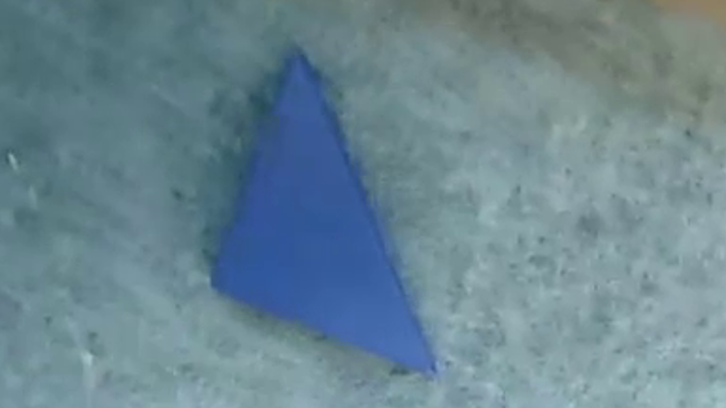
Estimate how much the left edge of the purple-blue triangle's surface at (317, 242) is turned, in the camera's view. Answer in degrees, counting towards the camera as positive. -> -4
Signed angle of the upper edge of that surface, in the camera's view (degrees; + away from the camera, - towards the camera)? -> 1
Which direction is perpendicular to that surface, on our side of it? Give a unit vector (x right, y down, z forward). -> x=-0.02, y=-0.05, z=-1.00
